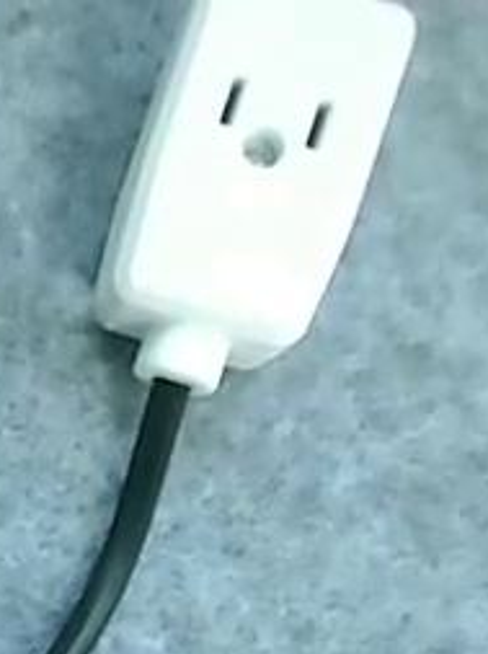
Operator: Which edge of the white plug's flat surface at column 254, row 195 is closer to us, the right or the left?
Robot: left
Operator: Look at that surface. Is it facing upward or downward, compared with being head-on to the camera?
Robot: up
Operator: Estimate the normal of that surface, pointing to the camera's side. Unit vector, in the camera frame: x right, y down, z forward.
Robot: [0.32, -0.20, -0.93]
